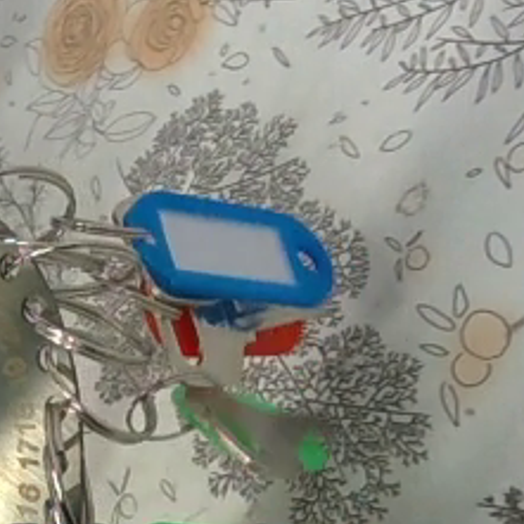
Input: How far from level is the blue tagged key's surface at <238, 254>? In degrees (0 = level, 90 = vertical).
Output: 78°
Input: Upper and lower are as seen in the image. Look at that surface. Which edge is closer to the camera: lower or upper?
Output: lower
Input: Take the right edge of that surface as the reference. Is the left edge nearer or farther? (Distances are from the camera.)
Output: nearer
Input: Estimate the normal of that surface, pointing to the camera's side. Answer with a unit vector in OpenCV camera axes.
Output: x=0.61, y=-0.60, z=-0.53
